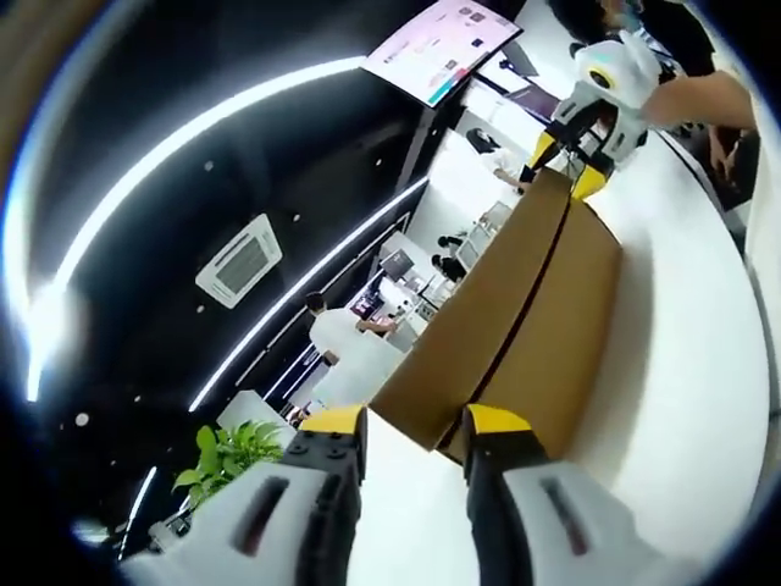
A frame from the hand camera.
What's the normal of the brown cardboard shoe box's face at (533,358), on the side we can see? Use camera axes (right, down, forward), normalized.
[0.23, -0.30, -0.93]
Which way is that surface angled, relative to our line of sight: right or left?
Right
